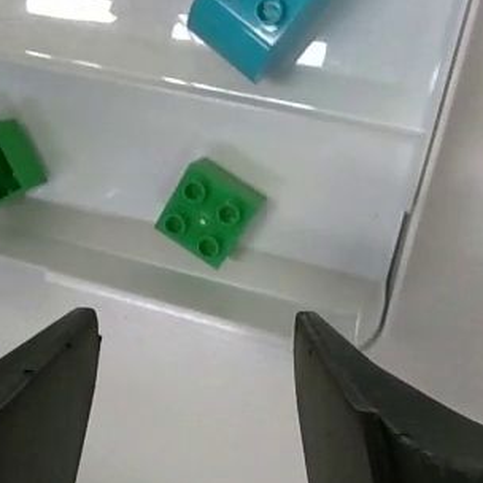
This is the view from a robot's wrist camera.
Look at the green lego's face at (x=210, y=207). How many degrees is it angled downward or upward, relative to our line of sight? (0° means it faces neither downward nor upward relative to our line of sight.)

Down by 9 degrees

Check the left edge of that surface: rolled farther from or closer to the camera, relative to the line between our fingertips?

Farther

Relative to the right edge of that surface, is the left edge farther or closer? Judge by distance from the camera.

Farther

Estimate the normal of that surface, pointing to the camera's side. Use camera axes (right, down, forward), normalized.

[-0.22, 0.20, -0.95]

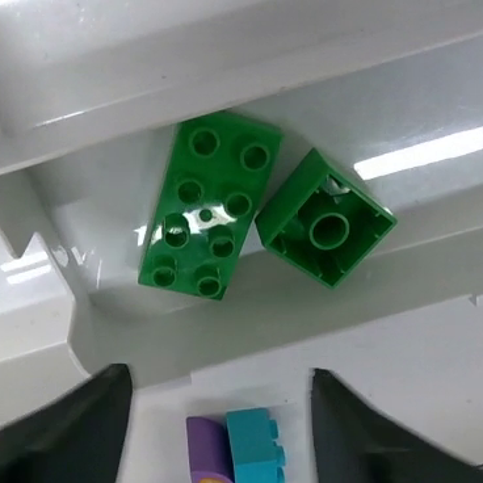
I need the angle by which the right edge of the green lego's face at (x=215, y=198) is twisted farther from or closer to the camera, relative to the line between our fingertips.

Farther by 4 degrees

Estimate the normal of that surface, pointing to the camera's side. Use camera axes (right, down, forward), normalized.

[0.08, 0.46, -0.88]

